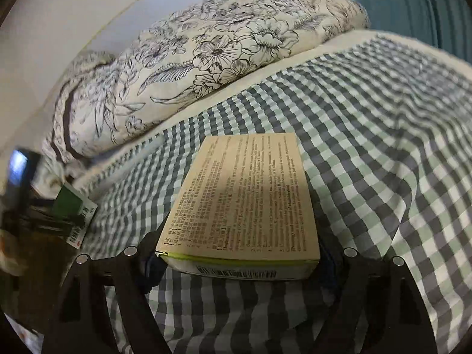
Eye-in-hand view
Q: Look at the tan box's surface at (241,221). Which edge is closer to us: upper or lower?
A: the lower edge
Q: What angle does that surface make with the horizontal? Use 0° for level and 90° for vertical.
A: 23°
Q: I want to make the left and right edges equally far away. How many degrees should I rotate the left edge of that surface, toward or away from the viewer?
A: turn it 5° toward the viewer
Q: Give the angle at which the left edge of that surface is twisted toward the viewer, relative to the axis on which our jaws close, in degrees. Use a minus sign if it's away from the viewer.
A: -5
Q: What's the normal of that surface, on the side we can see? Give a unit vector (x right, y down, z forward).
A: (-0.09, -0.80, -0.60)
